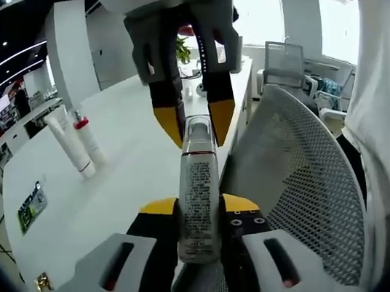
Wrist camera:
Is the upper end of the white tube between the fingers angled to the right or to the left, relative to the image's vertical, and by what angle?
1° to the left
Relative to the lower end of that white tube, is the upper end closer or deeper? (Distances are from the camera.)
deeper
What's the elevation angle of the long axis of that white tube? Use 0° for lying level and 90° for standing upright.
18°
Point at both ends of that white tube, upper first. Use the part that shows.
(197, 115) and (200, 263)
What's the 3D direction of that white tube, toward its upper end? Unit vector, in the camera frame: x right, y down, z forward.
(-0.01, -0.83, 0.55)
